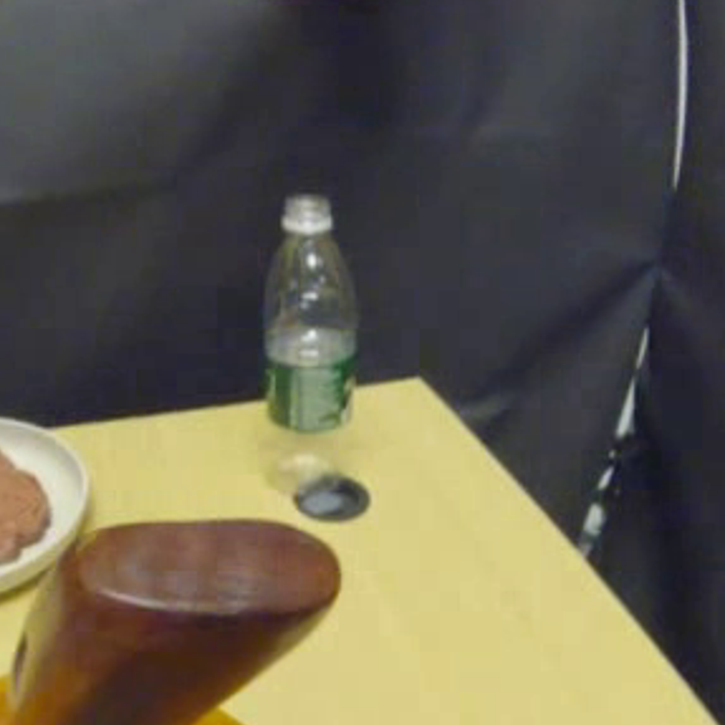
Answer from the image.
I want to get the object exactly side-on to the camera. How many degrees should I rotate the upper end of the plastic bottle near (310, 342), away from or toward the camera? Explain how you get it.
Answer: Ends: upper (308, 195); lower (304, 489)
Axis, lower to upper (right, down, forward): x=0.04, y=-0.96, z=-0.29
Result: Turn it away from the camera by 16°.
